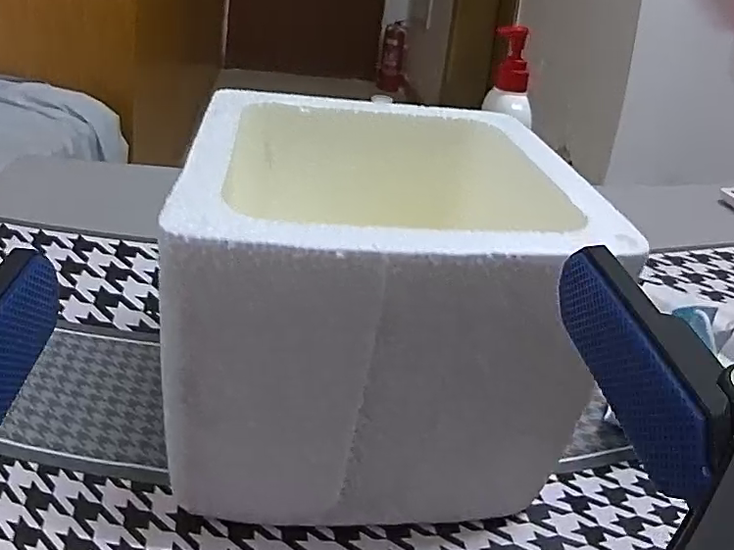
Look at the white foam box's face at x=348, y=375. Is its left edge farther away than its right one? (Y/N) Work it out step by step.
Normal (right, down, forward): x=0.15, y=0.54, z=-0.83
Result: N
